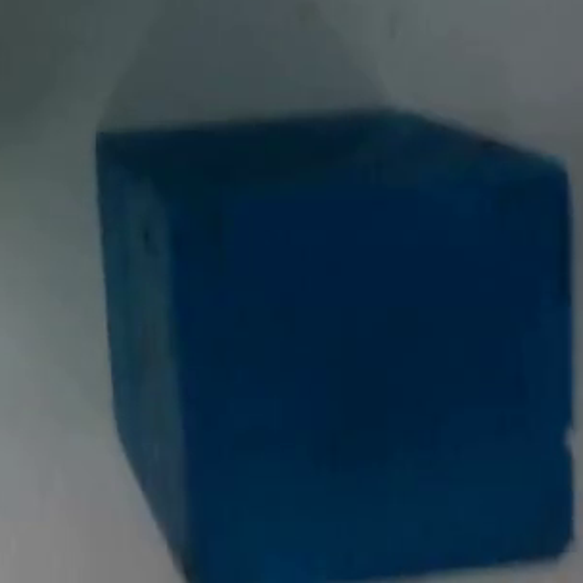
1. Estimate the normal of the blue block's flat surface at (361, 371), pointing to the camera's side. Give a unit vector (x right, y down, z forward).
(0.31, 0.23, -0.92)
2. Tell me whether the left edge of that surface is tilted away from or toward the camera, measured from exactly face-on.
Toward.
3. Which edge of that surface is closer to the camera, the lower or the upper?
Upper.
